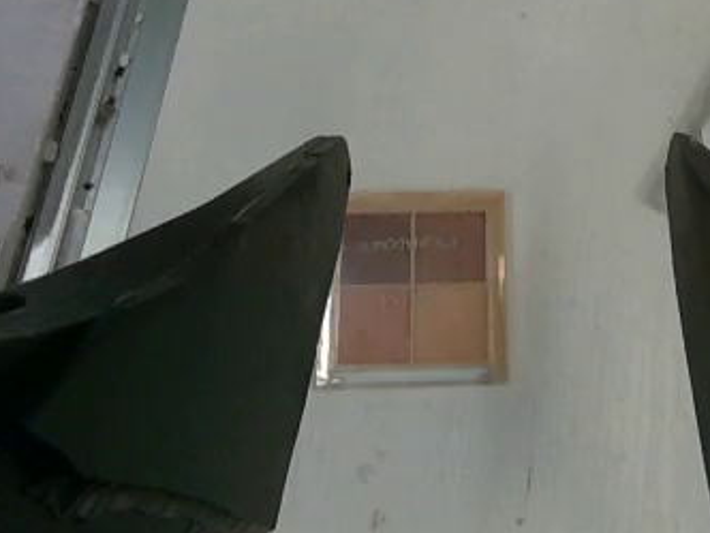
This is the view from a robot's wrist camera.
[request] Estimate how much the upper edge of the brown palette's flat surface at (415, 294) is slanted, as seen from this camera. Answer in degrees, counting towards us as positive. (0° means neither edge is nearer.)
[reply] -3
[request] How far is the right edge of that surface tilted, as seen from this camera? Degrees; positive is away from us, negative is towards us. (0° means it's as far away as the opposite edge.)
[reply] -4
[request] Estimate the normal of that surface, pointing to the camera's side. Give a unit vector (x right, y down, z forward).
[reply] x=-0.13, y=-0.09, z=-0.99
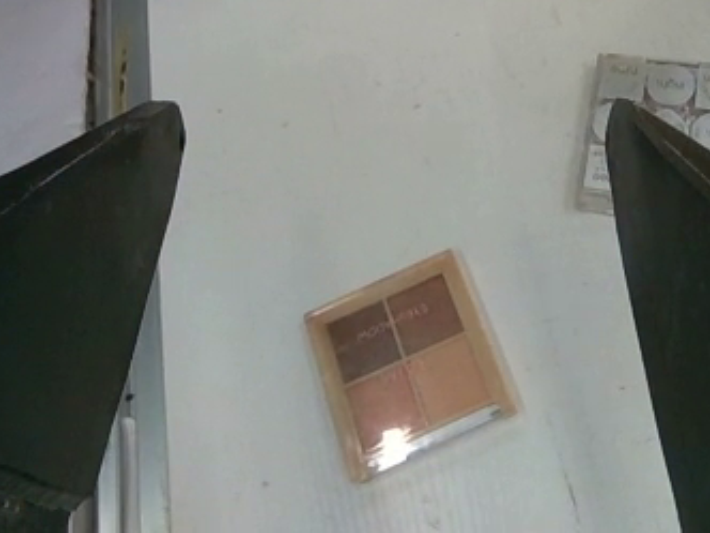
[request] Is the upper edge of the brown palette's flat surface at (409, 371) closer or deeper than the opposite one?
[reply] deeper
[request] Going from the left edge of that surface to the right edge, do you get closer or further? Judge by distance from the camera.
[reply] closer
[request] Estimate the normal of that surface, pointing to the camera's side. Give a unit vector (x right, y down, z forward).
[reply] x=-0.31, y=-0.26, z=-0.91
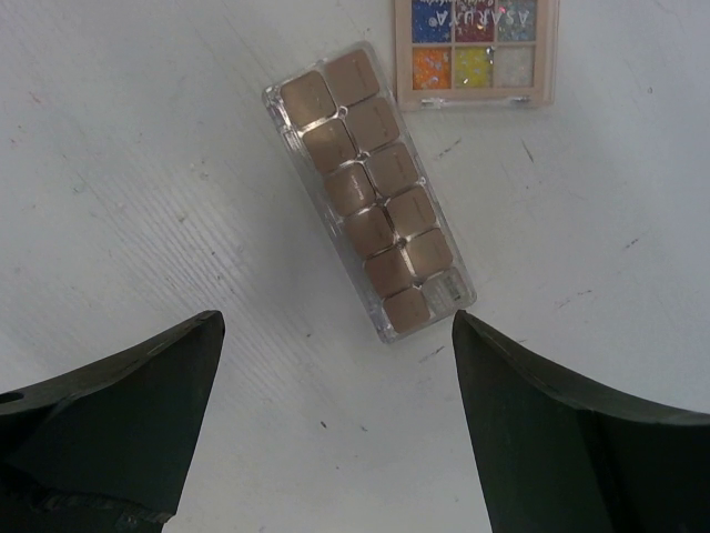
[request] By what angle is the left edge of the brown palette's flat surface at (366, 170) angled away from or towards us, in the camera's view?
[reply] towards by 7 degrees
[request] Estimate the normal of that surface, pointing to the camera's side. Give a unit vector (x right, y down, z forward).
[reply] x=0.10, y=0.22, z=-0.97
